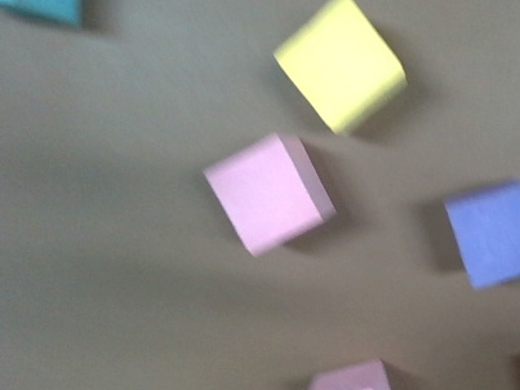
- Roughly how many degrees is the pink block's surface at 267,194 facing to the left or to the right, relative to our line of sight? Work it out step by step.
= Normal (right, down, forward): [-0.29, 0.09, -0.95]
Result: left by 16°
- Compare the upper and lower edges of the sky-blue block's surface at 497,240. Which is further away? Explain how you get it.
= Normal (right, down, forward): [-0.32, 0.08, -0.94]
Result: lower
